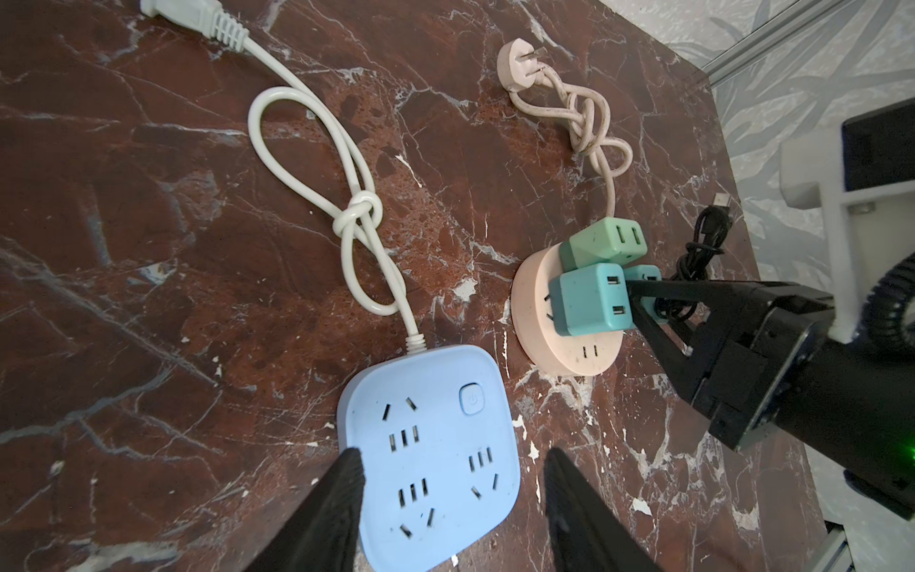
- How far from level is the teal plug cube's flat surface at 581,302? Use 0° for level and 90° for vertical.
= 84°.
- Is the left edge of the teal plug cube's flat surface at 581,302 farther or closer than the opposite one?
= Farther.
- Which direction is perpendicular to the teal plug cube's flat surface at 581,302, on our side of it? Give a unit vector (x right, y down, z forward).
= [-0.81, 0.02, -0.59]
